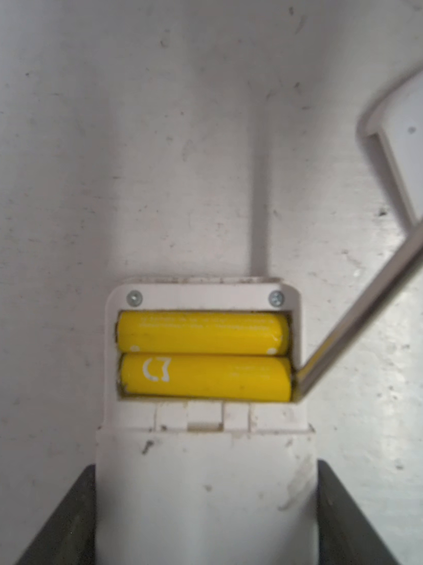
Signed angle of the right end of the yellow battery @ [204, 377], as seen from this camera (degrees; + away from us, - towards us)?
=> -2
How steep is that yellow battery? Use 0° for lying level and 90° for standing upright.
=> 2 deg
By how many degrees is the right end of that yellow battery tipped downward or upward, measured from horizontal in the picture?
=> 2 deg down
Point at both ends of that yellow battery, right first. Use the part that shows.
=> [291, 379] and [119, 374]
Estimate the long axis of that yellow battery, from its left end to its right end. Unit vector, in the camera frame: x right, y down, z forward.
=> x=1.00, y=0.00, z=-0.01
